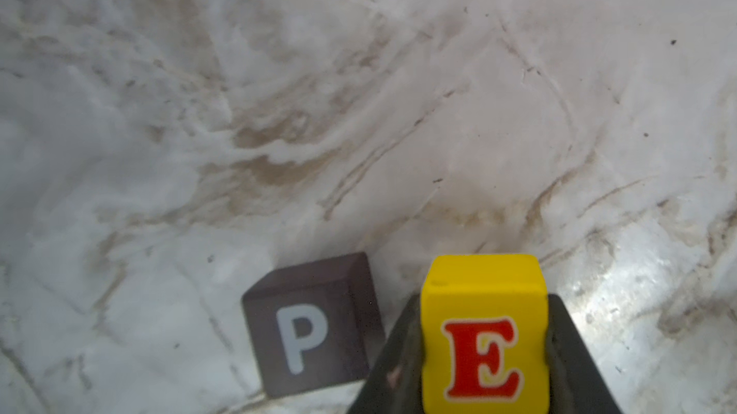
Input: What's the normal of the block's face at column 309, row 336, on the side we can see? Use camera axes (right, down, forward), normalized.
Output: (-0.29, 0.30, -0.91)
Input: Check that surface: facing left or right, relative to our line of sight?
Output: left
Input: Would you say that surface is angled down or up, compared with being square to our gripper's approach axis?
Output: up
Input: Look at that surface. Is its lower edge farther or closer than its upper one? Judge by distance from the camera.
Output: farther
